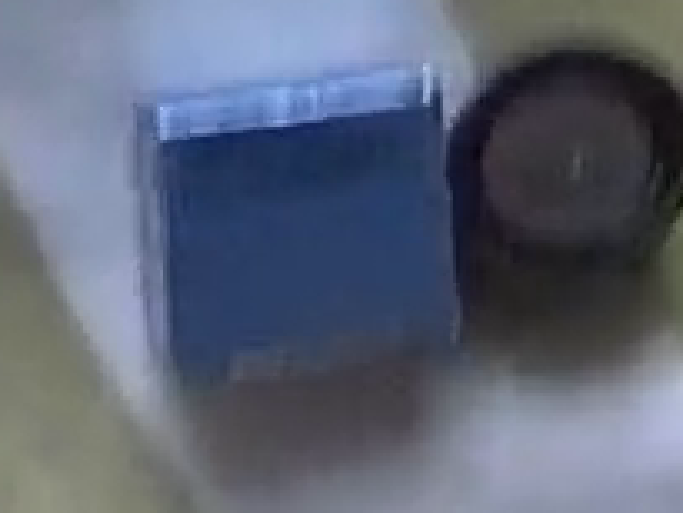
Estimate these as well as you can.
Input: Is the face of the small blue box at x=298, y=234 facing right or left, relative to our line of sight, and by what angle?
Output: right by 8 degrees
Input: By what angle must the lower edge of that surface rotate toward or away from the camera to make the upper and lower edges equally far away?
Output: turn it toward the camera by 5 degrees
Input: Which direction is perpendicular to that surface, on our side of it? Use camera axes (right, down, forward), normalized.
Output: (0.16, 0.10, -0.98)
